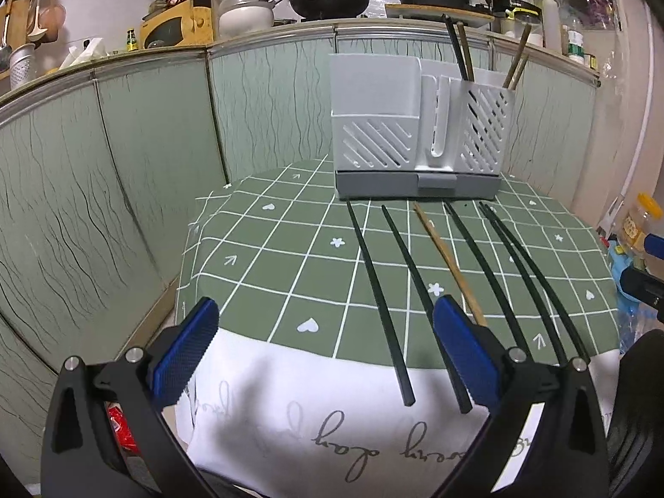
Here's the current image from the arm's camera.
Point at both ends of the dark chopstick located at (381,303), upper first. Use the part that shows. (347,200) and (410,405)
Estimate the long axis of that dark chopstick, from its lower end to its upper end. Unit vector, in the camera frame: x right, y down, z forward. [-0.12, -0.65, 0.75]
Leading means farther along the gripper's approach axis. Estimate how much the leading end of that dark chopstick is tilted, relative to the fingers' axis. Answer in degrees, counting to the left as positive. 6
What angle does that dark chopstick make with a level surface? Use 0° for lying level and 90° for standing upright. 1°
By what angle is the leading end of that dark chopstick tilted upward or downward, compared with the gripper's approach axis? Up by 21°
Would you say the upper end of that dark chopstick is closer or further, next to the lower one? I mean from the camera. Further
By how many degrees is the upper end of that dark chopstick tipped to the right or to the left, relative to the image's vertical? Left by 17°
